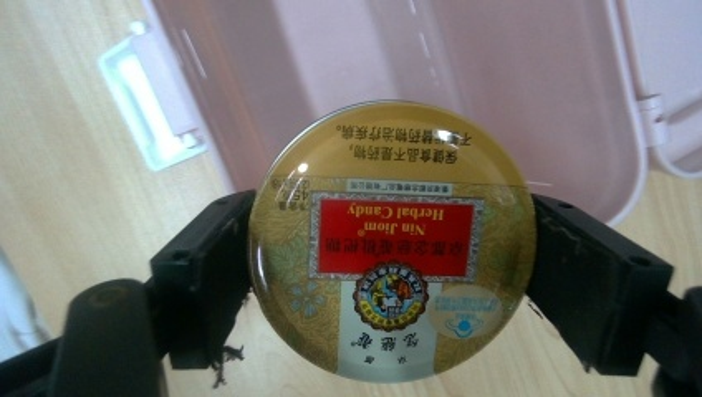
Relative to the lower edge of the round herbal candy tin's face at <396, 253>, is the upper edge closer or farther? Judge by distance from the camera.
Closer
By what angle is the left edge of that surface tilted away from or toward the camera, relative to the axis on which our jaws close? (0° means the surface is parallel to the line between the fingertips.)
Toward by 2 deg
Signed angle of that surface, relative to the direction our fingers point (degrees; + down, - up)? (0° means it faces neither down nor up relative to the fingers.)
-9
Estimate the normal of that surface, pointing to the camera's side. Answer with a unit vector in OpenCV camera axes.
[0.04, 0.15, -0.99]
